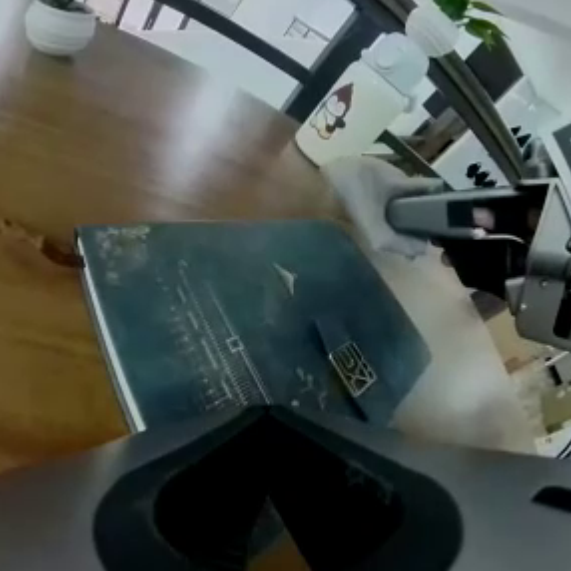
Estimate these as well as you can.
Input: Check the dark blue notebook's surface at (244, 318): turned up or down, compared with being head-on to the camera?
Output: up
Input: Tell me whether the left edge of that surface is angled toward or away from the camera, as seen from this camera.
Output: toward
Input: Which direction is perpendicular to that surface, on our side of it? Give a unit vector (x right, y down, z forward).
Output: [0.57, -0.53, -0.63]
